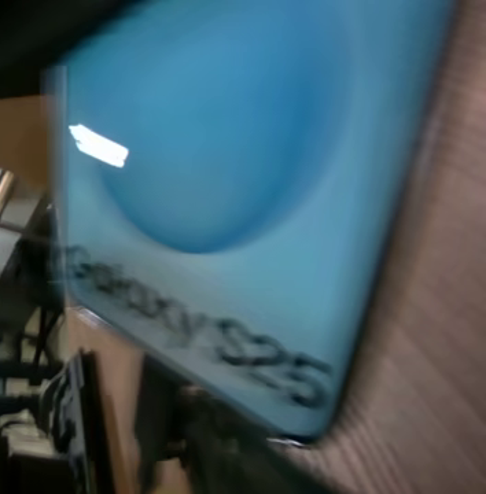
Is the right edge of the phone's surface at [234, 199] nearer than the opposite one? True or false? true
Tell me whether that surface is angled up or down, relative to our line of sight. down
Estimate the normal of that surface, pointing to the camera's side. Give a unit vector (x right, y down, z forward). [-0.52, 0.24, -0.82]
